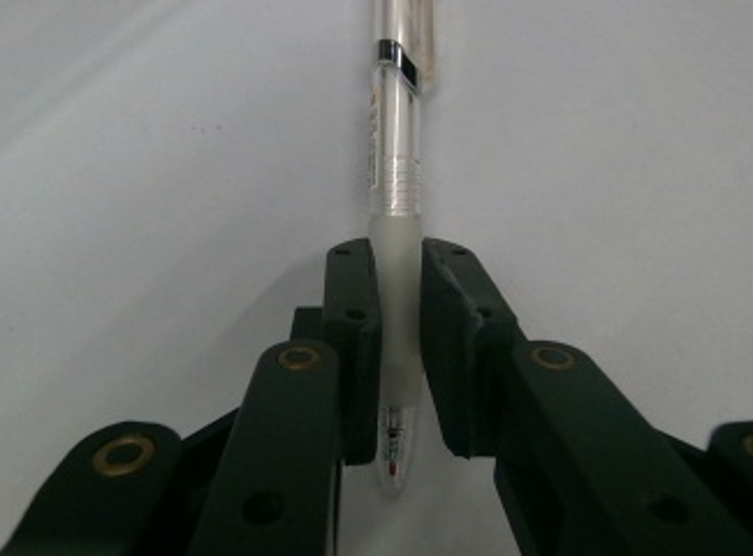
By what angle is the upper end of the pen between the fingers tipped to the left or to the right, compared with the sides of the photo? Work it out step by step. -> Ends: upper (393, 0); lower (403, 492)
Result: 1 degree left
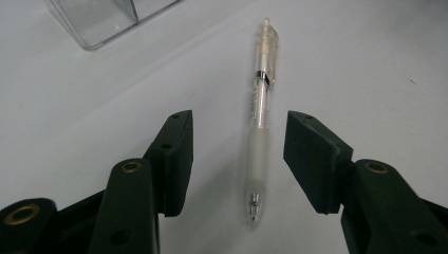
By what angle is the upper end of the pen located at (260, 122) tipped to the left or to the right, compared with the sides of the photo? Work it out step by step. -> Ends: upper (269, 18); lower (250, 224)
Result: 5 degrees right
